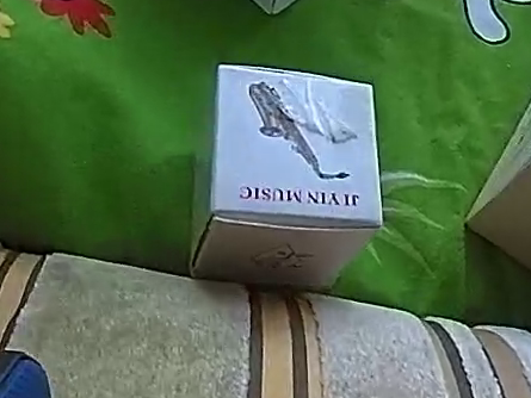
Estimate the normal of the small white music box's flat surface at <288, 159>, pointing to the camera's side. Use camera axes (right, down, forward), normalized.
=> x=0.19, y=-0.39, z=-0.90
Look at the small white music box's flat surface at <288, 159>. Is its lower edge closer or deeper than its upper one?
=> closer
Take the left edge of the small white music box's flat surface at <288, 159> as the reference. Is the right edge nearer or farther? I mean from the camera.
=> farther
